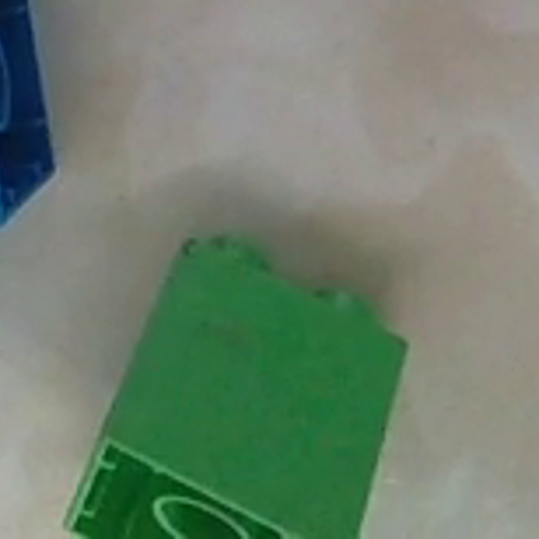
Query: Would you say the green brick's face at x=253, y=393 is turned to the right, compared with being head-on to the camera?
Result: yep
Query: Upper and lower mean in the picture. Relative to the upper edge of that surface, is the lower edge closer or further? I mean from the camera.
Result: closer
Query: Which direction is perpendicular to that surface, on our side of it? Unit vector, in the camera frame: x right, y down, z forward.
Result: (0.20, -0.48, -0.85)
